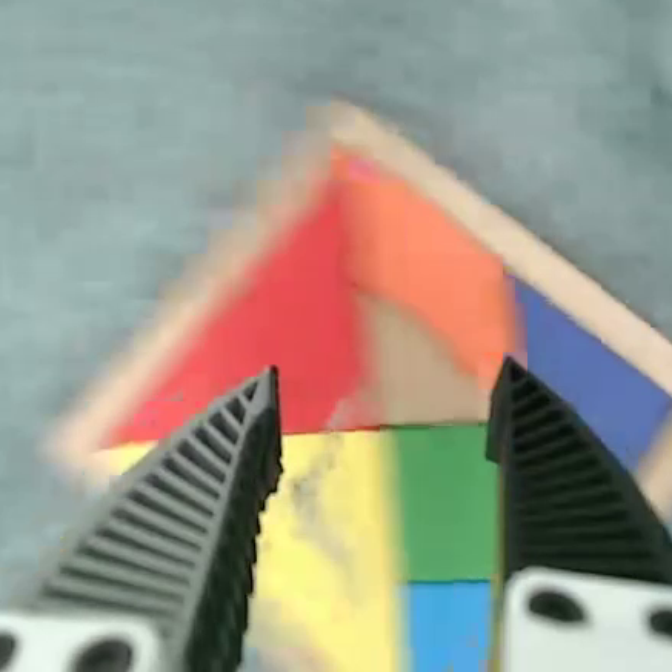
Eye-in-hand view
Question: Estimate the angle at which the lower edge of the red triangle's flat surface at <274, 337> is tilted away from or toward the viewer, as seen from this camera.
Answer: Toward by 6 deg

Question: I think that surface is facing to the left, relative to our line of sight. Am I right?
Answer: Yes

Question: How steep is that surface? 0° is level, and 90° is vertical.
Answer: 0 deg

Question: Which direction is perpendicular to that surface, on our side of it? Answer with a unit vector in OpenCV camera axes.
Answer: x=-0.13, y=-0.10, z=-0.99

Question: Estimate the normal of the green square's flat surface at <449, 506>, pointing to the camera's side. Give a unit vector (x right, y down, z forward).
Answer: x=-0.13, y=-0.11, z=-0.98

